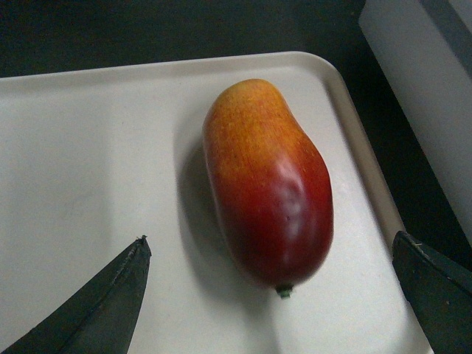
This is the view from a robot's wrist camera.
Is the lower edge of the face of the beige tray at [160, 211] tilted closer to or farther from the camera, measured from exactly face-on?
Closer
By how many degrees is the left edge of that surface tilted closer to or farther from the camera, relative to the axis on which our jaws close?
3° closer
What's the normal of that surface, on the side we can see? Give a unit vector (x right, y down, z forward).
[0.01, -0.42, -0.91]
